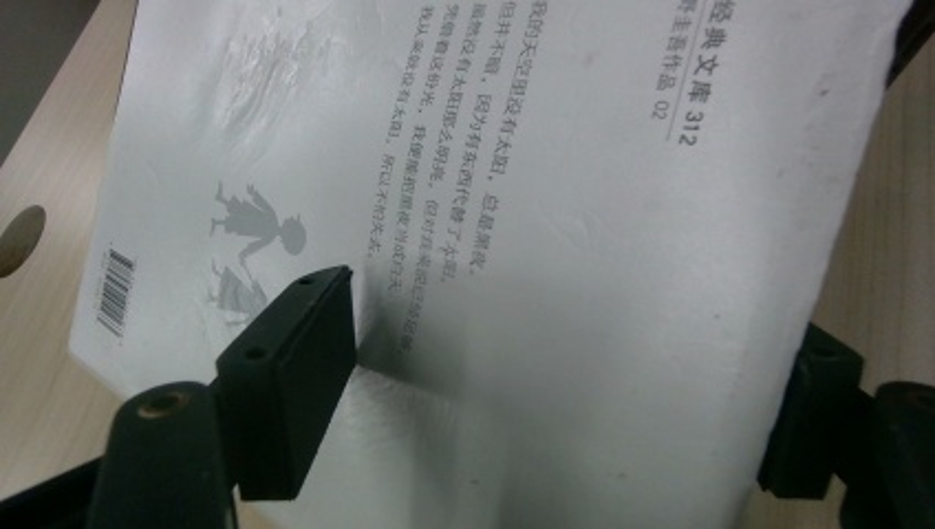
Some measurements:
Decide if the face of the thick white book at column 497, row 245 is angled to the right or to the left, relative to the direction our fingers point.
To the left
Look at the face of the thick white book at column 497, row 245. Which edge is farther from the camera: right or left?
The left edge
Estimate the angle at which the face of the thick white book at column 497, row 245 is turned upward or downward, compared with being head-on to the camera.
6° upward
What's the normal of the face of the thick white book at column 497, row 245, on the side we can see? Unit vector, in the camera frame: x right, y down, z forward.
(-0.51, -0.06, -0.86)
